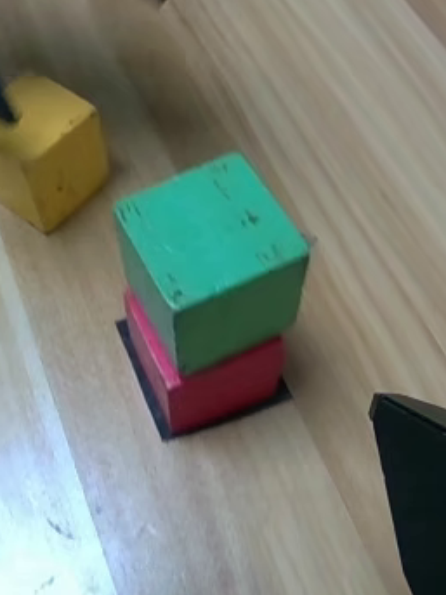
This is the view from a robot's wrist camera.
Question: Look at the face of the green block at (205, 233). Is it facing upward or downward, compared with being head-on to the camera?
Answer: Up

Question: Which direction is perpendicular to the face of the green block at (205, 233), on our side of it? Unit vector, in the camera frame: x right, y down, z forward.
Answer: (0.02, -0.56, -0.83)

